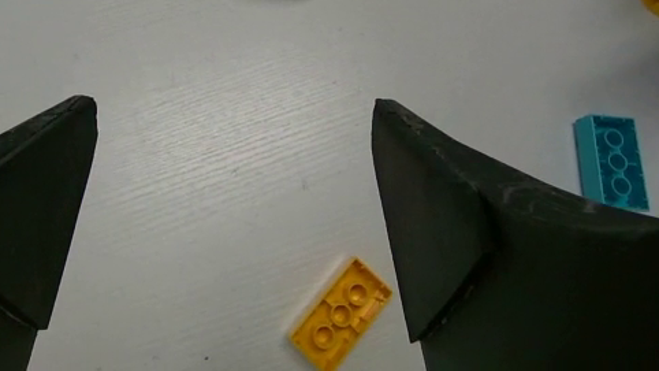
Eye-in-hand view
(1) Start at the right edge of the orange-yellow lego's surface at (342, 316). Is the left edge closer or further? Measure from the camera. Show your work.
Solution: Normal (right, down, forward): (0.19, -0.07, -0.98)
Result: Closer.
